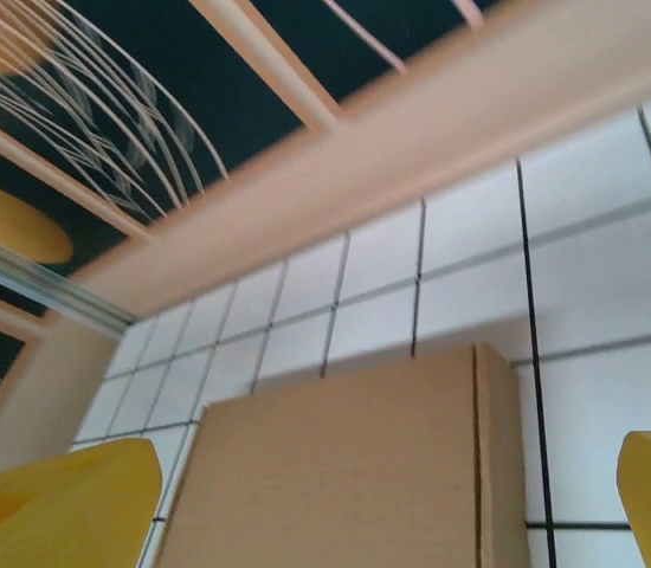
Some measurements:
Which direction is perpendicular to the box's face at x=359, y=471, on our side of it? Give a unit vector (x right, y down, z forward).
(-0.66, -0.50, -0.57)

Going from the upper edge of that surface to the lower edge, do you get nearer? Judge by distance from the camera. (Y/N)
Y

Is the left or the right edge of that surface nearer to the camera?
The right edge.

